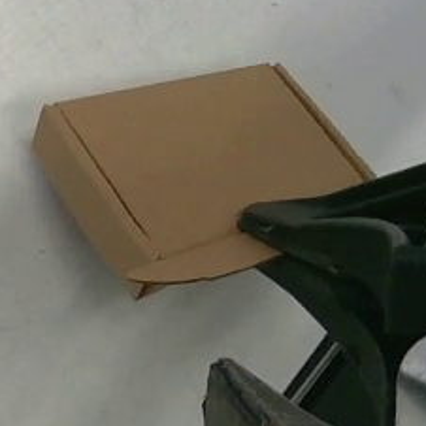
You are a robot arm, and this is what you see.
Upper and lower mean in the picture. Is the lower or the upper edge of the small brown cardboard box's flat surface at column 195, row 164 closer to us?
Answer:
the lower edge
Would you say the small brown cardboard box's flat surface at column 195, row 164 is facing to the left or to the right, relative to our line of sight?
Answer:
to the right
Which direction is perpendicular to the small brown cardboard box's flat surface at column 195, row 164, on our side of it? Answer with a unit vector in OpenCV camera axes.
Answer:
x=0.39, y=-0.63, z=-0.67
